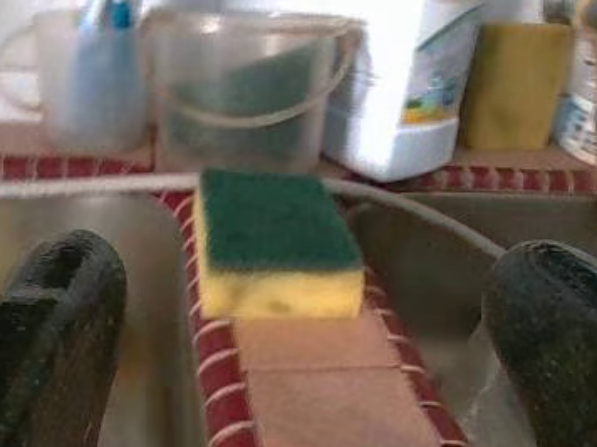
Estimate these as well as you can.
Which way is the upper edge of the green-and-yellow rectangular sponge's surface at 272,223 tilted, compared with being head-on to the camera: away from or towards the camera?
away

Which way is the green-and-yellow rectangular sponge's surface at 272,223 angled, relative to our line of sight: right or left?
right

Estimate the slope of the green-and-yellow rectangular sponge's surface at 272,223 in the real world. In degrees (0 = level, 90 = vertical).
3°

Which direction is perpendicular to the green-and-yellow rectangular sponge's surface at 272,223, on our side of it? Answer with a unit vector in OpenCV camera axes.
x=0.12, y=-0.86, z=-0.50

